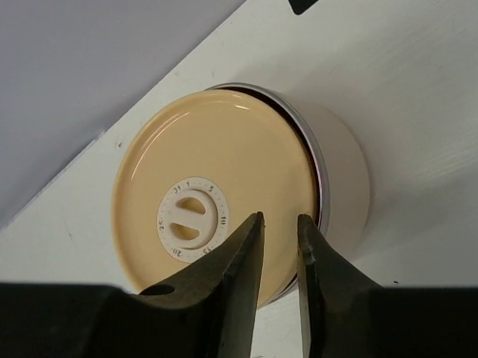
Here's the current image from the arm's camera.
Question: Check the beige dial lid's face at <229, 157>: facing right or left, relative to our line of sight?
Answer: left

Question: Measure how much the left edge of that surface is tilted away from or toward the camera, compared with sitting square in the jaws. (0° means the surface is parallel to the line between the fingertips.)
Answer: 25 degrees away from the camera

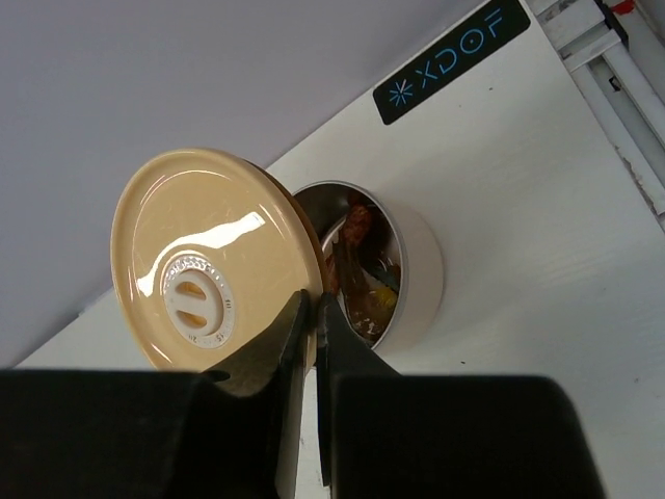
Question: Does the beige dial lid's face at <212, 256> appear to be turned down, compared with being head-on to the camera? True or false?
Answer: true

